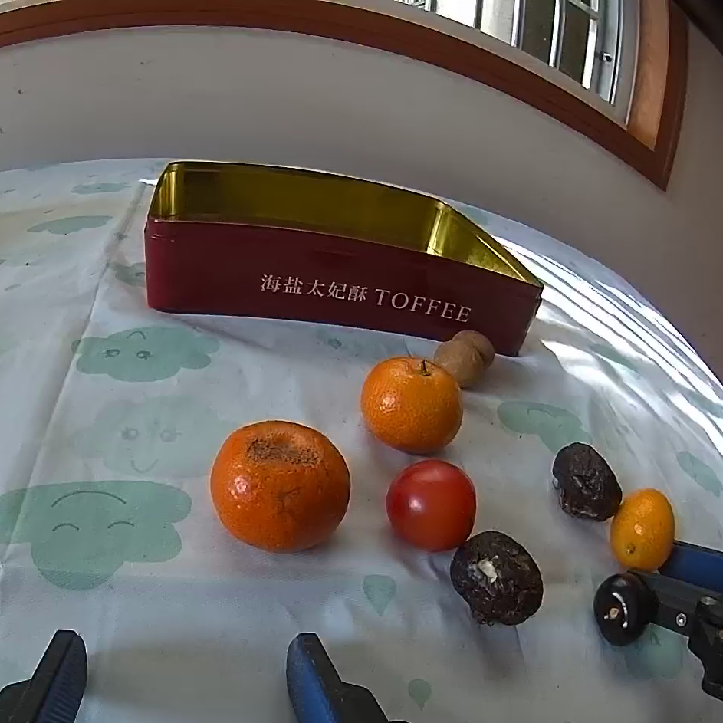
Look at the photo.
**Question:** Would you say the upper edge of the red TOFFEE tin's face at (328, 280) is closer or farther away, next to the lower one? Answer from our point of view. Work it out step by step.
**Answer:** Normal (right, down, forward): (0.24, 0.55, -0.80)
Result: closer

